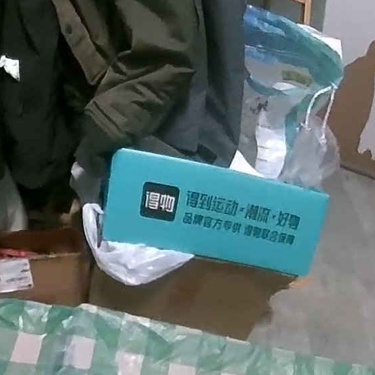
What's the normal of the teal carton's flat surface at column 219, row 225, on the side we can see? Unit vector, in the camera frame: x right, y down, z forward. [0.17, 0.29, -0.94]
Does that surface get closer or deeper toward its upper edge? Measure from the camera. closer
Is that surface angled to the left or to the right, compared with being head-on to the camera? to the right
